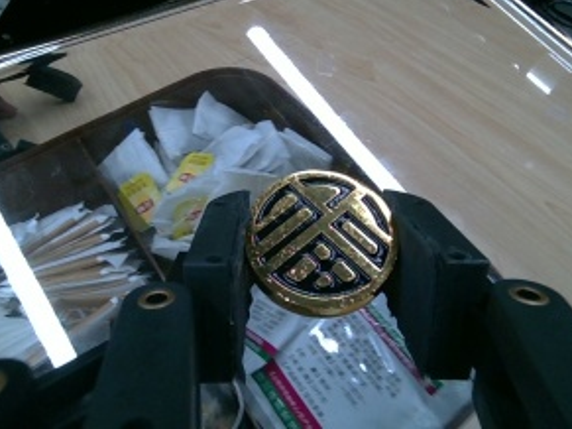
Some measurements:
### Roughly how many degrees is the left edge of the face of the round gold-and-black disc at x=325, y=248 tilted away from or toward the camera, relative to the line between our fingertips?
6 degrees away from the camera

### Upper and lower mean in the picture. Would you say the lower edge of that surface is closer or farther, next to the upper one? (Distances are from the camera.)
closer

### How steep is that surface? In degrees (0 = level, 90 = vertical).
11 degrees

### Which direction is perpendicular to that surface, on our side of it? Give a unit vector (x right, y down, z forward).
[-0.07, -0.40, -0.91]

